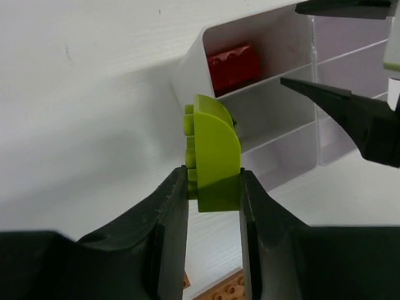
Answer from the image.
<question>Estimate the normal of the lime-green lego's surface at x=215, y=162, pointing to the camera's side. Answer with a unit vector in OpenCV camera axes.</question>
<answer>[-0.02, 0.33, -0.95]</answer>
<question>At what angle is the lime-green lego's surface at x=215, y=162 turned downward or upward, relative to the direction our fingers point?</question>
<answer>33 degrees up</answer>
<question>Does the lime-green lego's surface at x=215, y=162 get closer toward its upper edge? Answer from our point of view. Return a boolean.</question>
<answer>true</answer>
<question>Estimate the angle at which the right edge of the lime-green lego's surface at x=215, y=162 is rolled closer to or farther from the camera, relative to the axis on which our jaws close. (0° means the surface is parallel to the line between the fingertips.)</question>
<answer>4 degrees farther</answer>
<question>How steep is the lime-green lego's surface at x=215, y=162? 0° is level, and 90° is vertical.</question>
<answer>25 degrees</answer>
